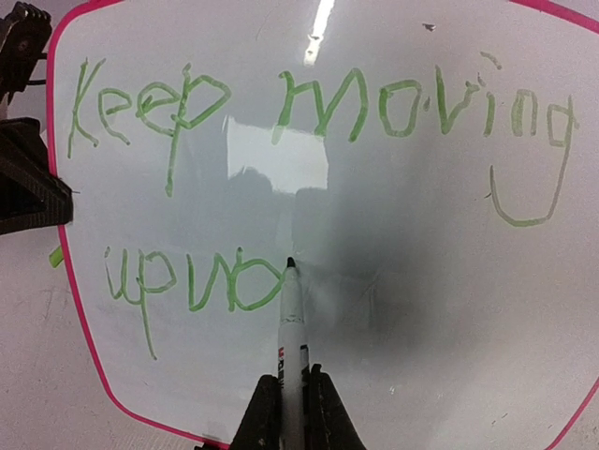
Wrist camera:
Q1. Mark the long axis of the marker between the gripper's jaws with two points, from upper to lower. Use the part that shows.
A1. [292, 257] and [292, 449]

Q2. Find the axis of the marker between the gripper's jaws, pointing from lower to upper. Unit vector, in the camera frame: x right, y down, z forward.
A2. [-0.02, -0.48, 0.88]

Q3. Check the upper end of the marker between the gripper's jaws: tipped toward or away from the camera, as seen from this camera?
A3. away

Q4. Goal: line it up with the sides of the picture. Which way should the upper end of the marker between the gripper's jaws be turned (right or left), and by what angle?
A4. 0 degrees

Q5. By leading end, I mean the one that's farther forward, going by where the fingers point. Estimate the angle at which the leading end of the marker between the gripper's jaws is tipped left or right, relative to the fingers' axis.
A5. 0 degrees

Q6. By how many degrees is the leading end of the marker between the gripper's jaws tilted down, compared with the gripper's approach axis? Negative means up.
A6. -2

